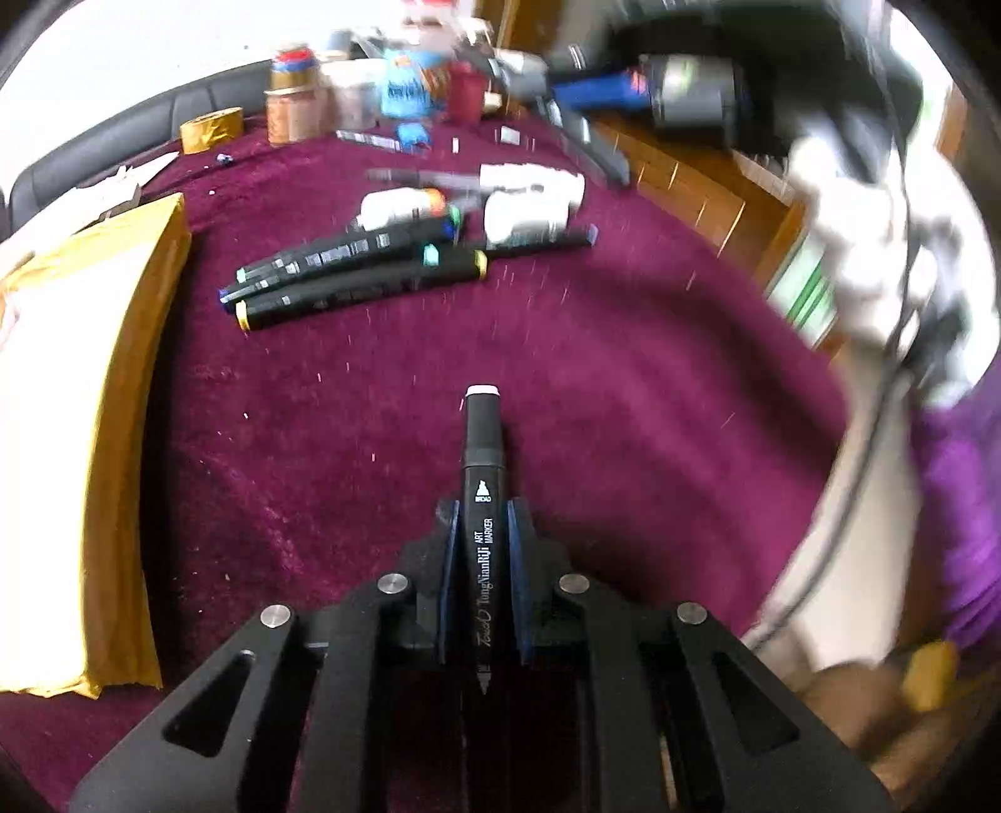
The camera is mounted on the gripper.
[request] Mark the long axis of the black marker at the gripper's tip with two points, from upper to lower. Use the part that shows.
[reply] 482,385 and 488,693
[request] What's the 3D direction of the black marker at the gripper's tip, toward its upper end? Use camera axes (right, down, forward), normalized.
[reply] x=-0.04, y=-0.81, z=0.58
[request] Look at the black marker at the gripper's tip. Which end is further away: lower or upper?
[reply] The upper end.
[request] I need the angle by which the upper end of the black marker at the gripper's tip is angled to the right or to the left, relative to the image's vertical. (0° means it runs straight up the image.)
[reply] 1° to the left.
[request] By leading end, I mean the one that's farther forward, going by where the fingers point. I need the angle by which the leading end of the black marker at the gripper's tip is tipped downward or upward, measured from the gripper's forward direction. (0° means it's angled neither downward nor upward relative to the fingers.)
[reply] 40° upward.
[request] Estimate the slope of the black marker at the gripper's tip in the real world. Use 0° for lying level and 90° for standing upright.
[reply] 1°.
